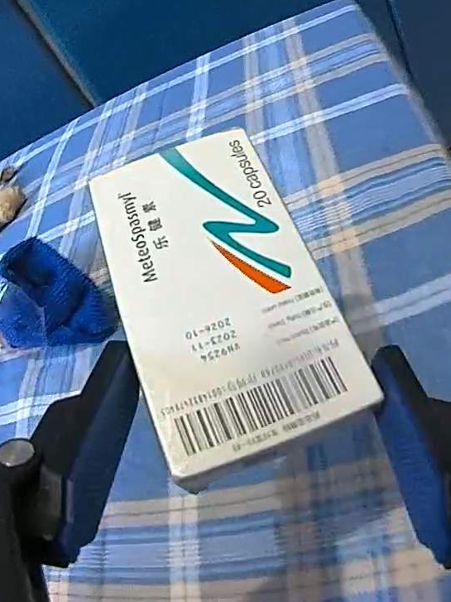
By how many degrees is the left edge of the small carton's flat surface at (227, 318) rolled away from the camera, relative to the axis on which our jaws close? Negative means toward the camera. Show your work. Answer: Normal (right, down, forward): [-0.11, -0.44, -0.89]
Line between the fingertips: [1.00, 0.01, -0.06]
Result: 3
